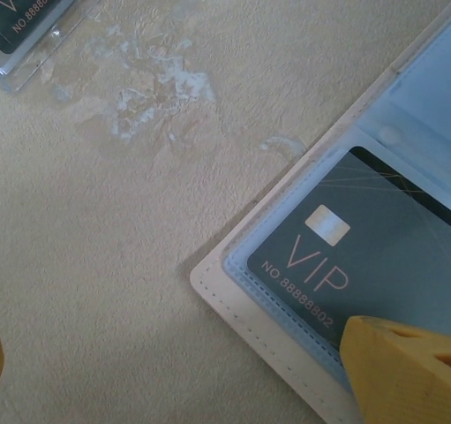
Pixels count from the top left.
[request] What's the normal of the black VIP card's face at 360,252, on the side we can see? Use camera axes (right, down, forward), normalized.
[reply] (0.01, -0.22, -0.98)
